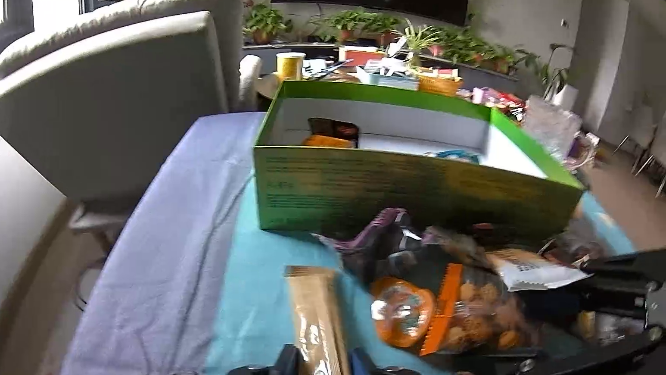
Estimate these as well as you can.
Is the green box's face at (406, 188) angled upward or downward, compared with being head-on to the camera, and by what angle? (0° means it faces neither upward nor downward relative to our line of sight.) 33 degrees downward
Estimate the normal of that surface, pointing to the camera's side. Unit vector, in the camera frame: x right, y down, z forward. (0.03, 0.53, -0.85)
